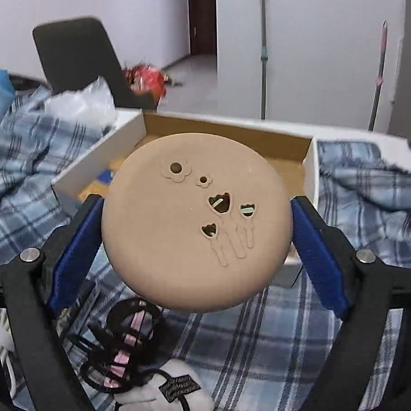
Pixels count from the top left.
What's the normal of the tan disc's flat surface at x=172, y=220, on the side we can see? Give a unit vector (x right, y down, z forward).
[0.04, -0.45, -0.89]
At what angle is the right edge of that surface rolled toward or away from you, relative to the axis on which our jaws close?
0°.
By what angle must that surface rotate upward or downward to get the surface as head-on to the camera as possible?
Turn it 24° down.
